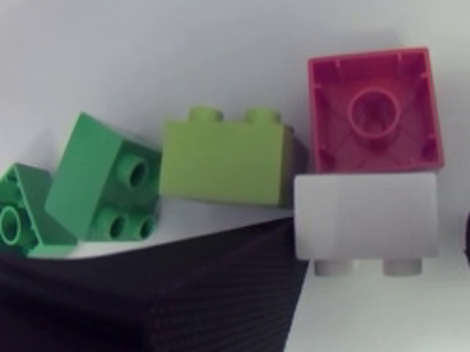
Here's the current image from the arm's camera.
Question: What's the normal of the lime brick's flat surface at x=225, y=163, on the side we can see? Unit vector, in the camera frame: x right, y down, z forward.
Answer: x=-0.35, y=-0.10, z=-0.93

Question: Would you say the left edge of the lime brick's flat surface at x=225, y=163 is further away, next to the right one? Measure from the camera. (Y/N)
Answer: Y

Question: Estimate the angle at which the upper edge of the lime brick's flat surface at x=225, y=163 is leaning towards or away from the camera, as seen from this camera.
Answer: 8 degrees away from the camera.

